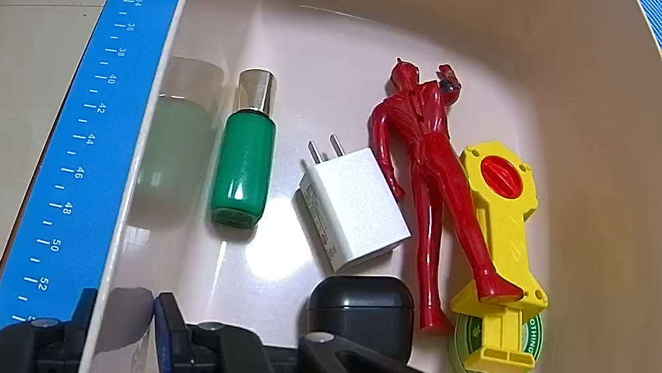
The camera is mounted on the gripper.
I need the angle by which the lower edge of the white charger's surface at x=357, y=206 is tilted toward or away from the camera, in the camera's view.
Toward by 23°.

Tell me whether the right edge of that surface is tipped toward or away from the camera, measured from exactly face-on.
Away.

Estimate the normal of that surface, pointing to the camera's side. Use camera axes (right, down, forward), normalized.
(0.21, -0.41, -0.89)

